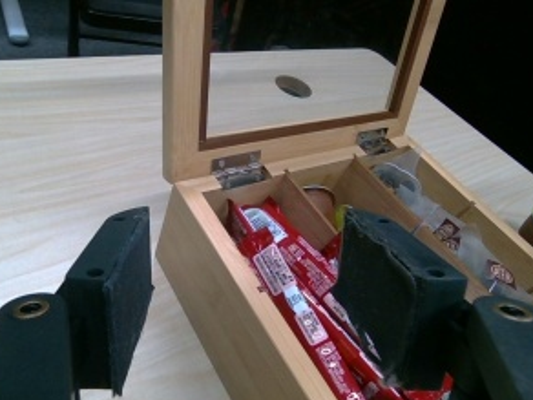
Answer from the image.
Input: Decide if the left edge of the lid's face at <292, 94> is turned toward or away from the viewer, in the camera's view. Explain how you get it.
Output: Normal (right, down, forward): (0.66, 0.23, -0.71)
Result: Toward the viewer
